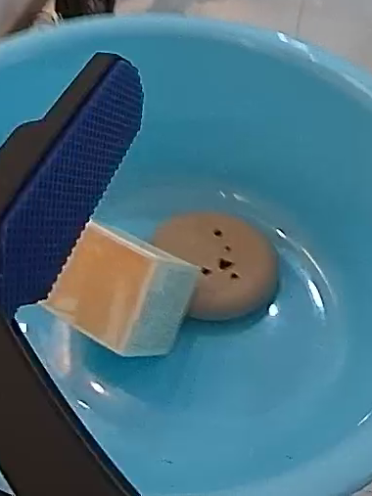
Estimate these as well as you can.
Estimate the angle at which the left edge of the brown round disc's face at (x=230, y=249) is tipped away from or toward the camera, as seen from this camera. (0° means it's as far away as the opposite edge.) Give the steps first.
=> Normal (right, down, forward): [-0.10, -0.55, -0.83]
Result: Away by 4°
